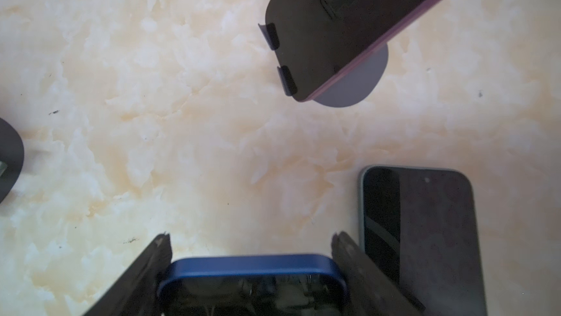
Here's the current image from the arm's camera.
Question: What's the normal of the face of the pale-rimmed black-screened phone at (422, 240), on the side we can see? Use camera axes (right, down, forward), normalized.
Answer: x=0.04, y=-0.04, z=-1.00

